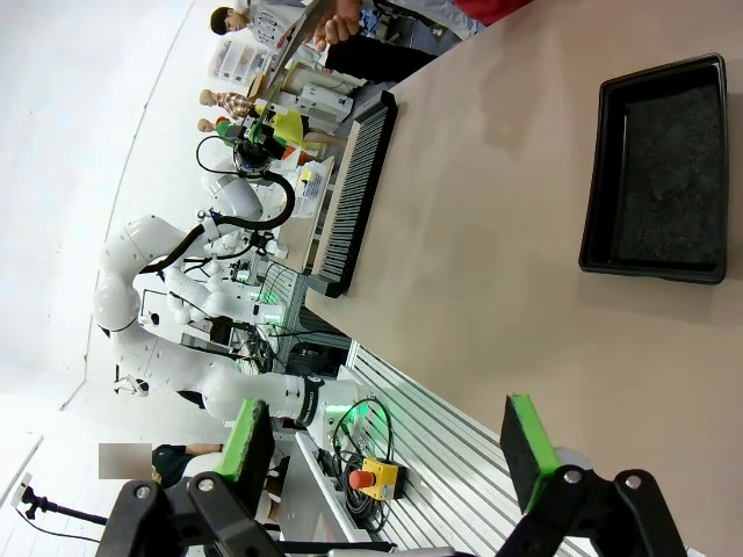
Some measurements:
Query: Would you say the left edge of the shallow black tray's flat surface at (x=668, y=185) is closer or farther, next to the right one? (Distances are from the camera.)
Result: farther
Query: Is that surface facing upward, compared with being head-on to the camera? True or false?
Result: true
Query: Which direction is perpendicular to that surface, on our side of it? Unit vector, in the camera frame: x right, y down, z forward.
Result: (-0.89, -0.25, -0.38)
